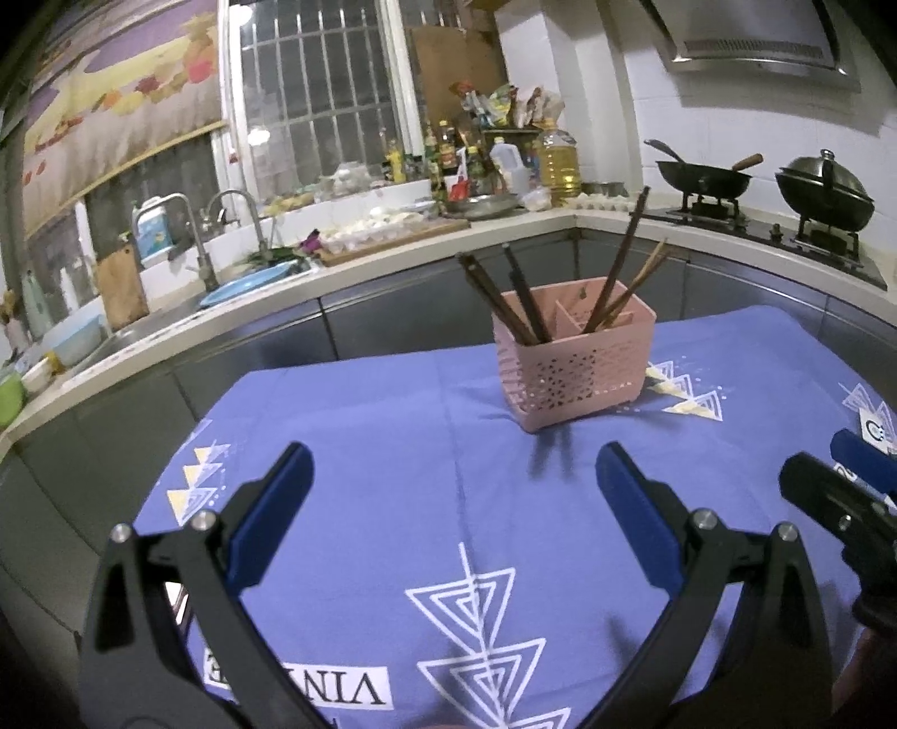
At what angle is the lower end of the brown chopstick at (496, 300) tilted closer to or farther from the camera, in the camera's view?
48° farther.

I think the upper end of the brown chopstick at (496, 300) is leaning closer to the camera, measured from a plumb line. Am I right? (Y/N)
Y

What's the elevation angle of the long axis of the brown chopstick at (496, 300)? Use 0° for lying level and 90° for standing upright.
55°.

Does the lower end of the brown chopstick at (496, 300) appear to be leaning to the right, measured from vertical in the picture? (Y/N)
Y

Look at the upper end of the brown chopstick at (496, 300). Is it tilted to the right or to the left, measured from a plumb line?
Left.

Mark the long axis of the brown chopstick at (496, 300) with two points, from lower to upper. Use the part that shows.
(530, 348) and (460, 254)

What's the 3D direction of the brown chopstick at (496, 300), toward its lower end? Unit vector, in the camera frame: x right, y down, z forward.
[0.52, 0.42, 0.74]

